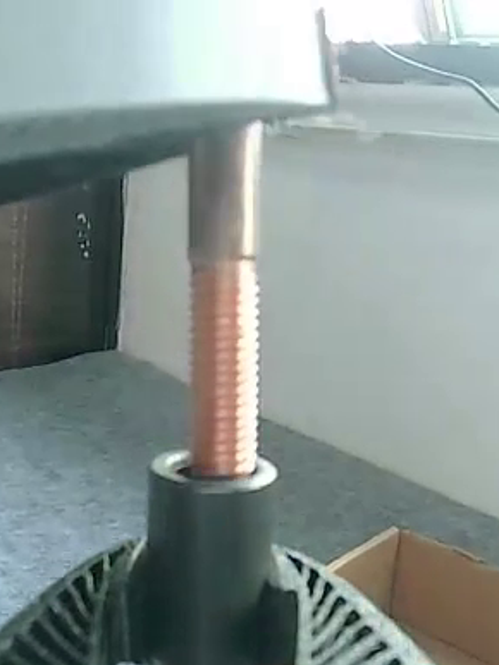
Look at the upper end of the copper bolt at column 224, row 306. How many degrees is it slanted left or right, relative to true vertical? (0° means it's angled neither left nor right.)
Left by 4 degrees.

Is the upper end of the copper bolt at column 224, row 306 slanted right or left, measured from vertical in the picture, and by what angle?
0 degrees.

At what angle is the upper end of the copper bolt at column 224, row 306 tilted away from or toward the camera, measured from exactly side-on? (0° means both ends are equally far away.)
Toward by 7 degrees.

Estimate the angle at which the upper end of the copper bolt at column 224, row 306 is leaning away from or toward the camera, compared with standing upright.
Away by 6 degrees.

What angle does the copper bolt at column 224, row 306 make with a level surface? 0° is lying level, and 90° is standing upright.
83 degrees.

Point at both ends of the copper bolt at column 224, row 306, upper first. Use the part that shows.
column 223, row 123 and column 223, row 476

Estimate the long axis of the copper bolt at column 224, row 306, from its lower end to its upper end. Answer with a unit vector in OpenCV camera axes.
[0.01, -0.99, -0.14]

